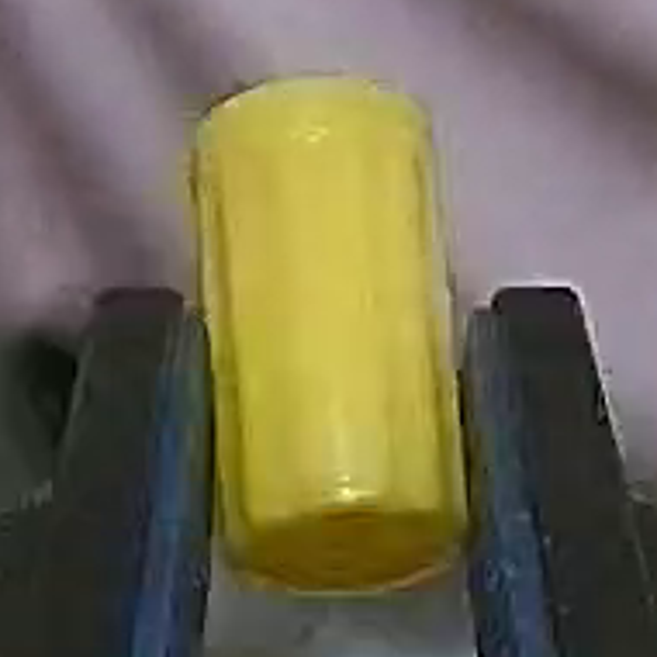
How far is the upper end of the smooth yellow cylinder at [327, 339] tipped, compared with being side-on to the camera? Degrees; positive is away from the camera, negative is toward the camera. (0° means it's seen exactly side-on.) 33
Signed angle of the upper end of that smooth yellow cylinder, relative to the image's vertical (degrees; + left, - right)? 6
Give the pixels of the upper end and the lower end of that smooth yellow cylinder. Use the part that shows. [299, 78] and [356, 599]
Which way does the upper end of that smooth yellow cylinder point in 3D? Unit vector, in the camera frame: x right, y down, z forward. x=-0.09, y=-0.84, z=0.54
